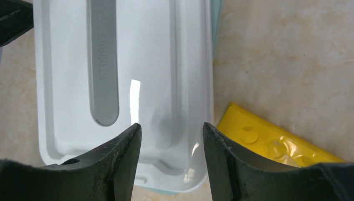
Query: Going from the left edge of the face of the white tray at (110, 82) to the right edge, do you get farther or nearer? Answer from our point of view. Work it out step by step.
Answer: Normal (right, down, forward): (-0.36, 0.04, -0.93)
Result: Nearer
